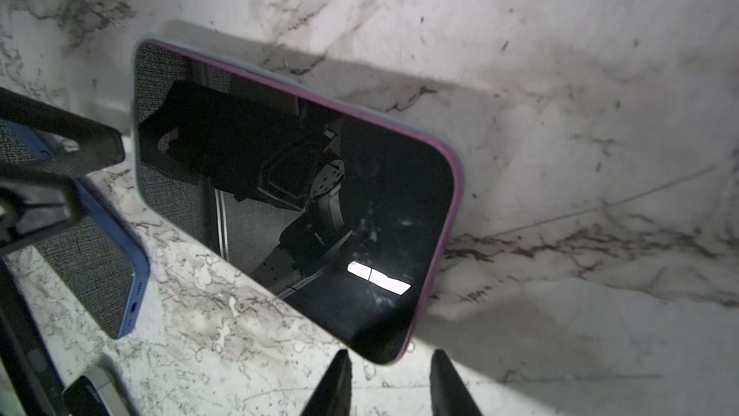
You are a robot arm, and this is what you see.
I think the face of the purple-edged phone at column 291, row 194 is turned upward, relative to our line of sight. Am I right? no
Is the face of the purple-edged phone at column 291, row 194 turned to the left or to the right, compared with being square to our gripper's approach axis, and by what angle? left by 24°
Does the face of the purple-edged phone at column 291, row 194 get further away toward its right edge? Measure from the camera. no
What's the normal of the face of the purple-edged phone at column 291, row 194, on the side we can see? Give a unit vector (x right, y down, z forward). x=-0.46, y=0.22, z=-0.86
